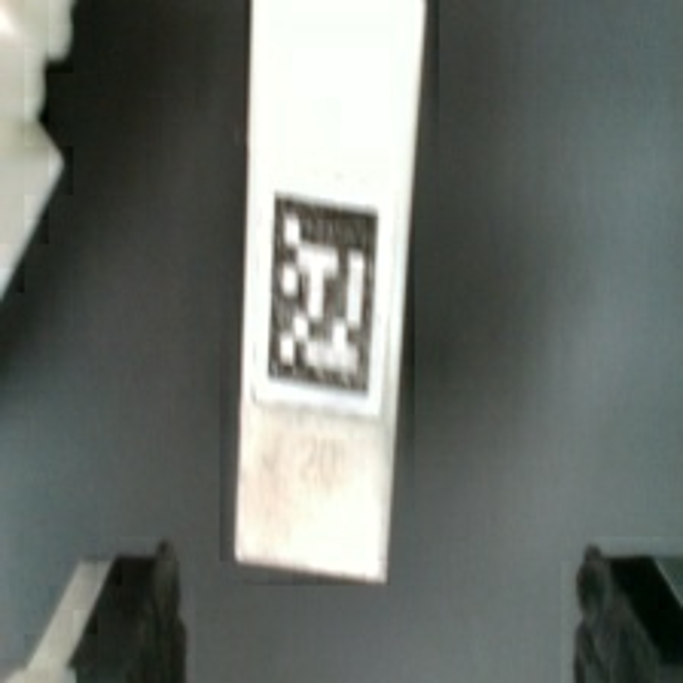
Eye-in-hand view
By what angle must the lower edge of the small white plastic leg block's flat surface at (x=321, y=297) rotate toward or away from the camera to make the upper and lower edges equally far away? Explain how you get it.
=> Normal (right, down, forward): x=0.02, y=0.15, z=-0.99
Result: turn it 6° toward the camera
